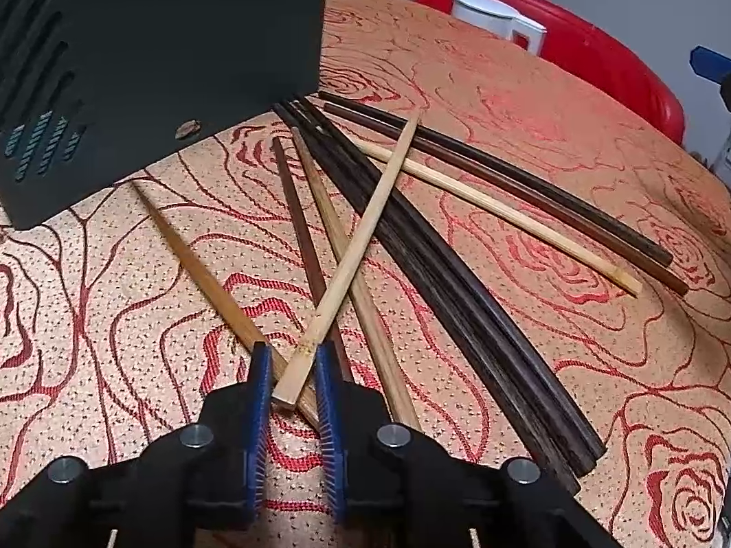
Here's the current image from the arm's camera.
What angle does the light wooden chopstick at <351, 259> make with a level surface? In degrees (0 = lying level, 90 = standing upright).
0 degrees.
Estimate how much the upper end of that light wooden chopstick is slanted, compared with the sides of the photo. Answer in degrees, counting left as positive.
-25
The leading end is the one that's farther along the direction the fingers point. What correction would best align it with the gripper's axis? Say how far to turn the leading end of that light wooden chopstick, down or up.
Turn it 33 degrees down.
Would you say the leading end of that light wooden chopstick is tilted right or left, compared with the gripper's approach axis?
Right.
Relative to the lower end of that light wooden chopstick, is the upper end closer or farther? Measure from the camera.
Farther.
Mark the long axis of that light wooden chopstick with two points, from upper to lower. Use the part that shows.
<418, 110> and <279, 404>
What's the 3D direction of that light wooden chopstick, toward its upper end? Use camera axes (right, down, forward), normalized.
x=0.31, y=-0.71, z=0.64
